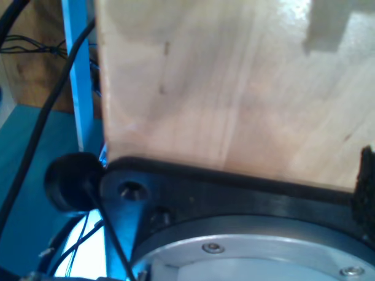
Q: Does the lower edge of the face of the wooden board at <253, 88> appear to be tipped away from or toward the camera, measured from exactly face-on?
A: away
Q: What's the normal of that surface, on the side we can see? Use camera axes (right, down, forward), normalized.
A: [-0.09, 0.68, -0.72]
